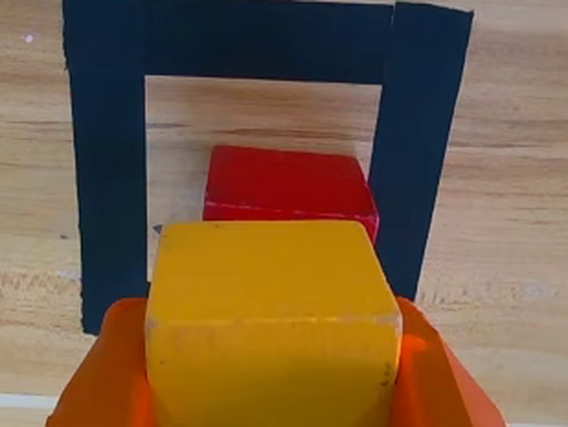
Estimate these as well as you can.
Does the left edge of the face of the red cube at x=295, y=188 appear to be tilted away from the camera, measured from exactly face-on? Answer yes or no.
No.

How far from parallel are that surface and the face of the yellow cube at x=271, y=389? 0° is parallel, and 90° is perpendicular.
87 degrees.

